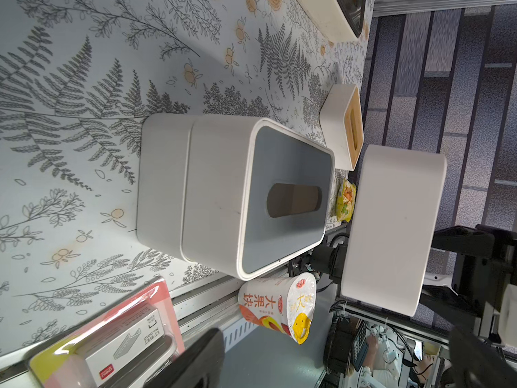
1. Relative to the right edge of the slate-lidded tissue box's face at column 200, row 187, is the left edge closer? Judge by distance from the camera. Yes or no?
no
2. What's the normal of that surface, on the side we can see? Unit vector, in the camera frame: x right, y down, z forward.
(-0.62, 0.00, -0.79)
